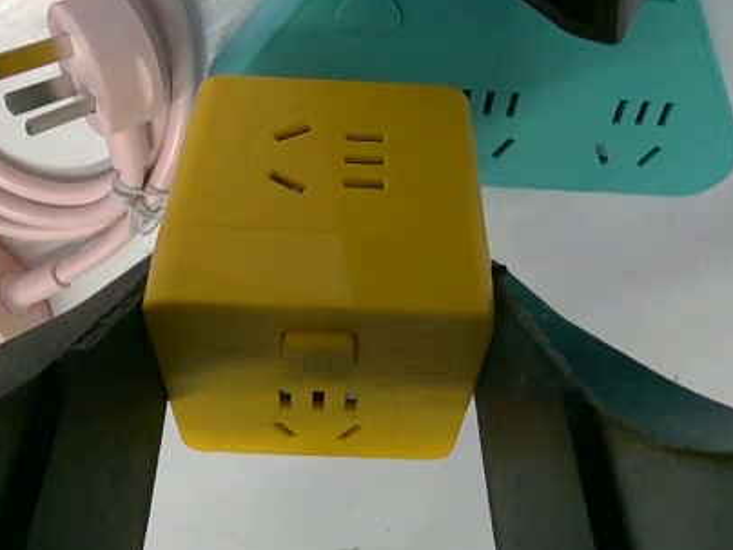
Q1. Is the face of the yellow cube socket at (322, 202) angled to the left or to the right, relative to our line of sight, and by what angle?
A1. 1° to the right.

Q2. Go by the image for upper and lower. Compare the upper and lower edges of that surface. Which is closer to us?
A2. The lower edge.

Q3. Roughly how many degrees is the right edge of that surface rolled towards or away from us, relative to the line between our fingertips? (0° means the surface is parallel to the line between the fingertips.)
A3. 3° away from us.

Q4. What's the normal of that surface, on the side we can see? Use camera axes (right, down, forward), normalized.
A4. (0.05, -0.58, -0.81)

